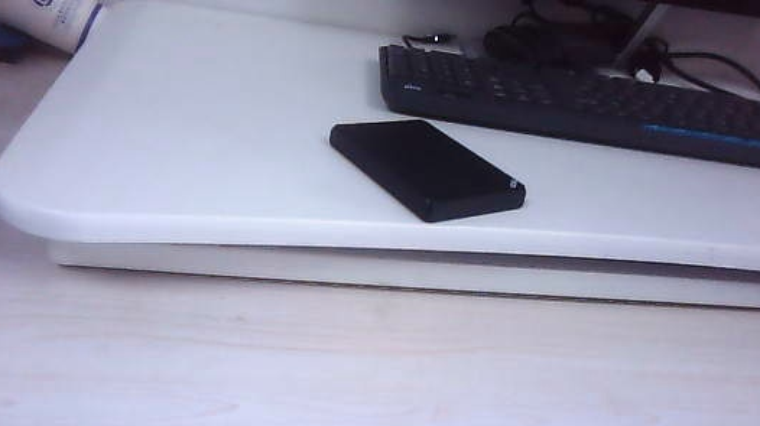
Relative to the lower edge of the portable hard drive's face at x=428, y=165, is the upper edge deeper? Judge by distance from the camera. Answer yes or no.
yes

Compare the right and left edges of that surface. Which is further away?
the right edge

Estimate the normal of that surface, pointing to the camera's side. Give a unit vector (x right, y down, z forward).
x=0.15, y=-0.88, z=-0.45

